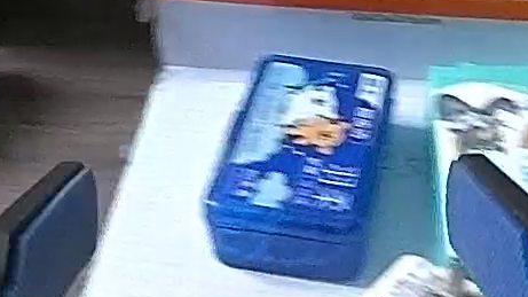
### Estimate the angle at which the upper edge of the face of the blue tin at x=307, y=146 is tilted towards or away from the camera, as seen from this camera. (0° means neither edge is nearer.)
away by 44°

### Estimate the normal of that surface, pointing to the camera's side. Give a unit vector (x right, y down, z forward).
x=-0.05, y=-0.70, z=-0.72

